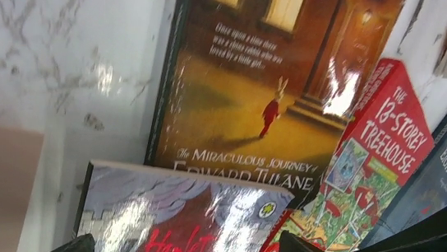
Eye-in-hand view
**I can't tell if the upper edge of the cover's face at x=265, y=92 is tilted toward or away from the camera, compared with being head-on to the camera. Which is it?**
Toward the camera

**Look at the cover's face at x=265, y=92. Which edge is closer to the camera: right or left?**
The left edge

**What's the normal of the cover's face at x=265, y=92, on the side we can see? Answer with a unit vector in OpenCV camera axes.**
x=0.47, y=0.28, z=-0.83

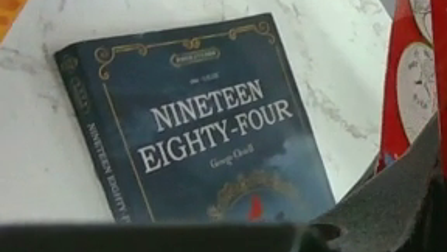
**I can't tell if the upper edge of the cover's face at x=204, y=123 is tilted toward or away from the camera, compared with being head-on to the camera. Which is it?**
Away from the camera

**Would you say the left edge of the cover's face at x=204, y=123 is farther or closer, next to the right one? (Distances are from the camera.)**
Closer

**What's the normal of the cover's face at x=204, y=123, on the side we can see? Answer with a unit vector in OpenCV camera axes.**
x=0.65, y=-0.23, z=-0.72

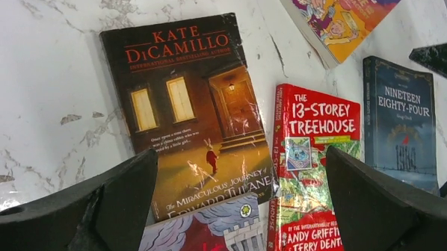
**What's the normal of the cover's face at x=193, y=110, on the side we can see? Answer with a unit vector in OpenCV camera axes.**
x=0.32, y=-0.06, z=-0.95

